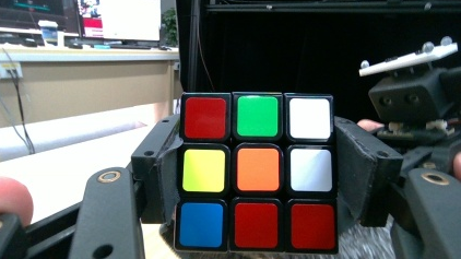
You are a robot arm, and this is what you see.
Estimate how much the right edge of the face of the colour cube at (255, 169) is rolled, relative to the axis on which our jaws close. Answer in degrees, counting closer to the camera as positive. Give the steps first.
Normal (right, down, forward): x=-0.06, y=-0.09, z=-0.99
Line between the fingertips: x=1.00, y=0.00, z=0.01
Result: 4
